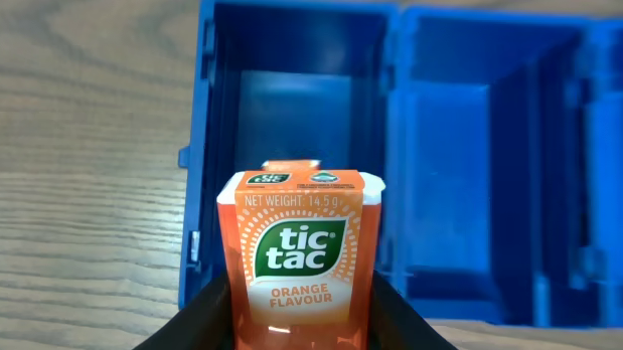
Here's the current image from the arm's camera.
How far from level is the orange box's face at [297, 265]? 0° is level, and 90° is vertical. 21°
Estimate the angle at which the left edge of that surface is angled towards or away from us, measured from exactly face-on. 0°
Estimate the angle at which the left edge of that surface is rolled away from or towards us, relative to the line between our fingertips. 3° towards us
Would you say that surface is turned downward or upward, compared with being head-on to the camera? downward
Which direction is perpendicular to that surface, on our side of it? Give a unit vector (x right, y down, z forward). [0.04, 0.27, -0.96]
